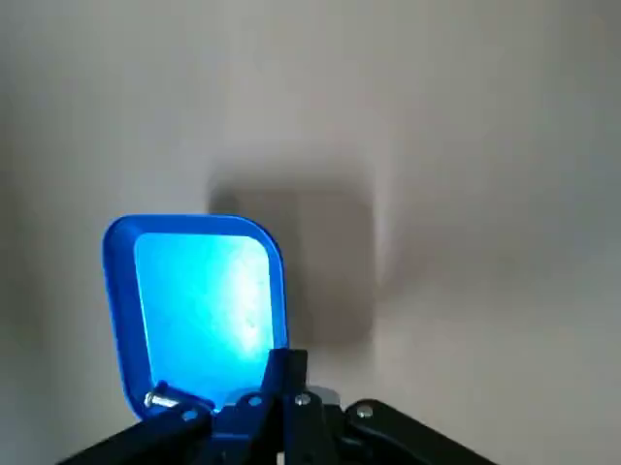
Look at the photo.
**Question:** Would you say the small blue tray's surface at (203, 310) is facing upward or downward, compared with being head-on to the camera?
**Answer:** downward

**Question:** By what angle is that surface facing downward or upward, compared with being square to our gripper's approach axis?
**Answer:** 4° downward

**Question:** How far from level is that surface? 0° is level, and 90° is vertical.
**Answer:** 6°

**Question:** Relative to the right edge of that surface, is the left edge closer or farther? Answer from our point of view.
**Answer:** farther

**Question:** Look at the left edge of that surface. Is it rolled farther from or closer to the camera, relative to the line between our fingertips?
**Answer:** farther from the camera

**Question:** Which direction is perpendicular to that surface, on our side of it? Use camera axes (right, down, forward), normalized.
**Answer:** [-0.19, 0.19, -0.96]

